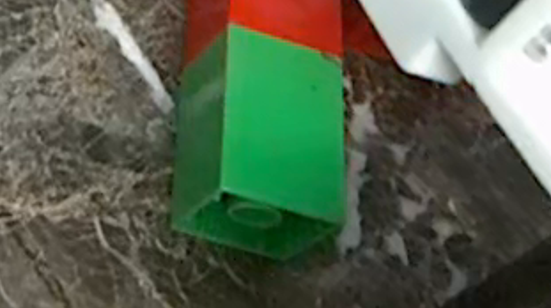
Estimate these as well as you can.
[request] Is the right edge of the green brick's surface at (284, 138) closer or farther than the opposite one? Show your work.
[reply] Normal (right, down, forward): (0.44, -0.30, -0.85)
Result: farther
